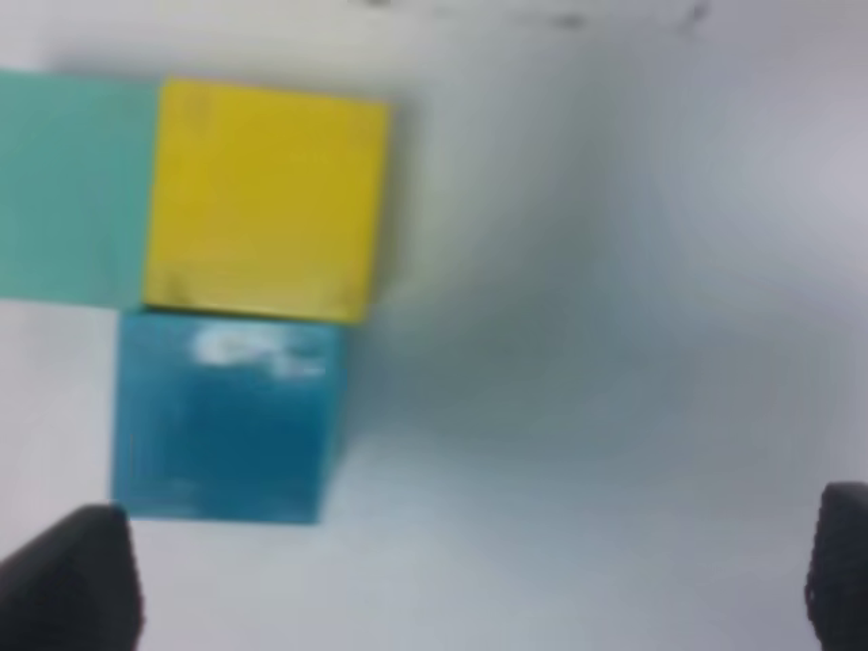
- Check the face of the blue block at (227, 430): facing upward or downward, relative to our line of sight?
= down
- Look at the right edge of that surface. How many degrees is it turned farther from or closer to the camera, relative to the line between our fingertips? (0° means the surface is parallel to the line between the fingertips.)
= 2 deg farther
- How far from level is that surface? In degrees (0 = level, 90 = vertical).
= 1 deg
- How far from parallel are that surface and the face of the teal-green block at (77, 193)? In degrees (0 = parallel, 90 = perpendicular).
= 2 deg
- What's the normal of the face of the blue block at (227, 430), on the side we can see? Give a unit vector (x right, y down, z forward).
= x=0.05, y=0.08, z=-1.00
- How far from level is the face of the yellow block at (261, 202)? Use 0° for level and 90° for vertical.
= 3 deg
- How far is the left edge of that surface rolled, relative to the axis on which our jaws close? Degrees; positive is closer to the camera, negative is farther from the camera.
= 4
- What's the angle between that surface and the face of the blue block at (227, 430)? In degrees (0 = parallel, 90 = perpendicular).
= 2 deg
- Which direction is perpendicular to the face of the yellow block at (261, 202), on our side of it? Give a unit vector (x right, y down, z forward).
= x=0.07, y=0.06, z=-1.00
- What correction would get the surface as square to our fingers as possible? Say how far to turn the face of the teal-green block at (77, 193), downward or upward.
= turn it 20 deg down
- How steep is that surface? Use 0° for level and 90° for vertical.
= 3 deg
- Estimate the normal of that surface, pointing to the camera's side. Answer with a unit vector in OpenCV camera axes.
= x=0.03, y=0.03, z=-1.00
